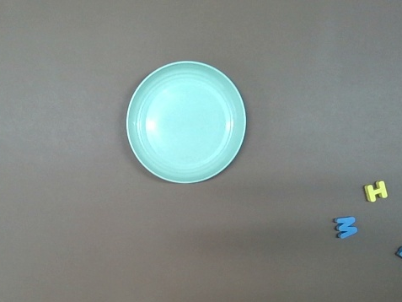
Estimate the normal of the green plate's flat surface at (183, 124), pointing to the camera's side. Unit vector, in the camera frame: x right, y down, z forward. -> [0.11, 0.00, -0.99]
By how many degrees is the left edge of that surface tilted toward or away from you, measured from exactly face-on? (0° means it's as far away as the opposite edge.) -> toward me by 3 degrees
